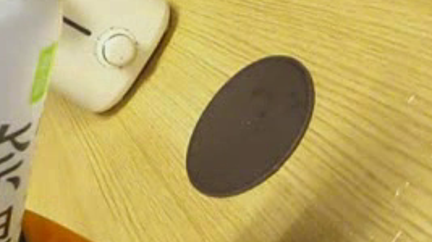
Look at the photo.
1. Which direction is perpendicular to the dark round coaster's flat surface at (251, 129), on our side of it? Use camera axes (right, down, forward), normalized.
[-0.66, -0.43, -0.62]
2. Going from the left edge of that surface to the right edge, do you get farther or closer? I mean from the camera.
Closer.
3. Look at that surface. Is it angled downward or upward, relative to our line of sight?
Upward.
